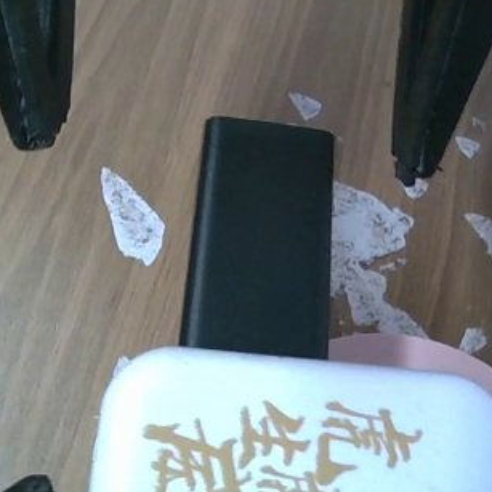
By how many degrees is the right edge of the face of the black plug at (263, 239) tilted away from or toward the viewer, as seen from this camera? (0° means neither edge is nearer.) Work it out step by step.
Normal (right, down, forward): [0.09, -0.46, -0.89]
Result: 7 degrees away from the viewer
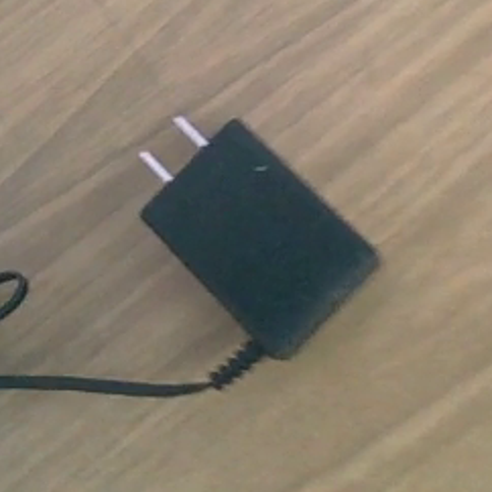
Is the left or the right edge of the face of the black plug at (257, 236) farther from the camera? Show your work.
Normal (right, down, forward): [-0.25, -0.14, -0.96]
Result: the left edge
